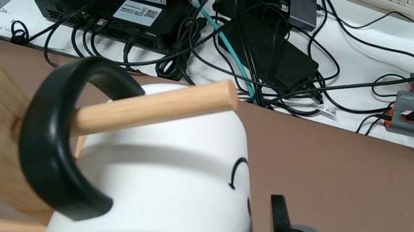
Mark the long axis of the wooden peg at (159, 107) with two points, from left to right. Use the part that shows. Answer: (69, 124) and (237, 93)
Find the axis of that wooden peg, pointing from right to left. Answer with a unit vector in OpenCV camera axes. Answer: x=-0.90, y=0.15, z=0.41
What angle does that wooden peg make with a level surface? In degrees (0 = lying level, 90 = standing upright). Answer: 24 degrees.
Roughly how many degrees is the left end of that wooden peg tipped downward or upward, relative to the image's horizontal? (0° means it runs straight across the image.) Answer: Downward by 11 degrees.
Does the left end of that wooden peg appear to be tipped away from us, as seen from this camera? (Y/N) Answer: Y
